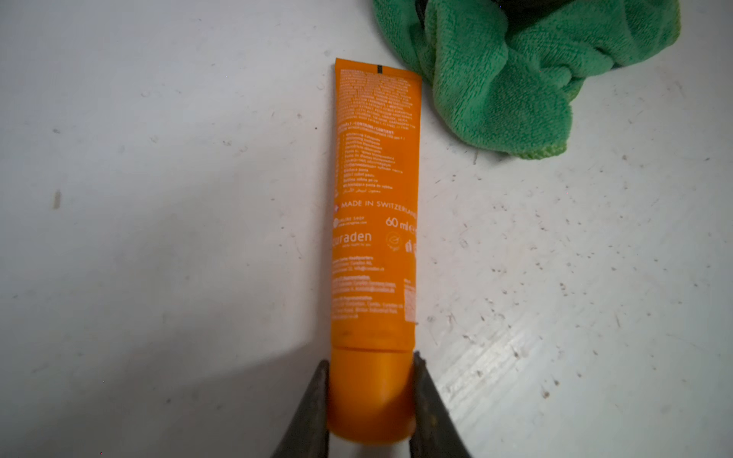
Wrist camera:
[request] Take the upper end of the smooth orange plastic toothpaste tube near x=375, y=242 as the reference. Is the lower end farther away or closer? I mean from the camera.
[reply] closer
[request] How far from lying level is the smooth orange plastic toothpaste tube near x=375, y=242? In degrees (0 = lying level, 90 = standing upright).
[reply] 5°
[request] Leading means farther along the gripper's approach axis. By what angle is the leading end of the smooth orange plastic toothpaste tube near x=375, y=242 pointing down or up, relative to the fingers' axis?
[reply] up by 42°
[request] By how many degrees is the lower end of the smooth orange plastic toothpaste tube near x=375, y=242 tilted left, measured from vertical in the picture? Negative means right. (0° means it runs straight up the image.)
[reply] 0
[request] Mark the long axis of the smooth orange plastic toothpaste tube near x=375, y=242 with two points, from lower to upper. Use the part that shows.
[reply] x=377, y=444 and x=373, y=58
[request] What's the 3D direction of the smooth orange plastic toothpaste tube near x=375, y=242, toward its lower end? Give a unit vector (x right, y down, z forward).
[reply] x=0.00, y=0.94, z=-0.35
